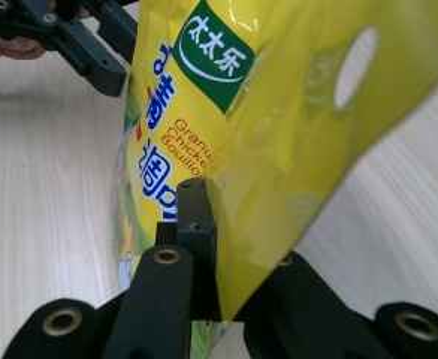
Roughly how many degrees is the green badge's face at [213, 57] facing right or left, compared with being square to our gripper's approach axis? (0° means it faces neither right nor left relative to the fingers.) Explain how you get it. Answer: Normal (right, down, forward): x=-0.36, y=0.29, z=-0.89
Fingers: x=-0.14, y=-0.31, z=0.94
Result: left by 29°
